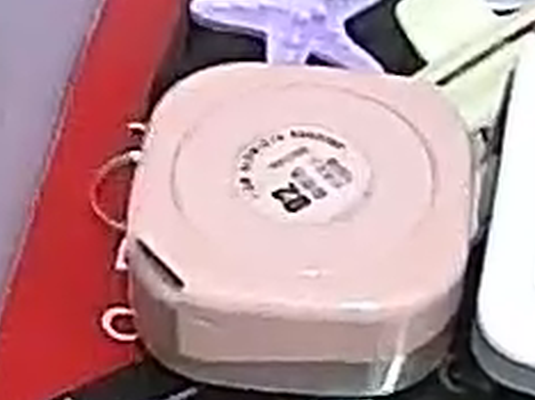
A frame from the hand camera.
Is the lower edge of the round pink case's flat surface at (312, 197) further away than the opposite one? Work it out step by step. Normal (right, down, forward): [-0.01, -0.67, -0.74]
Result: No.
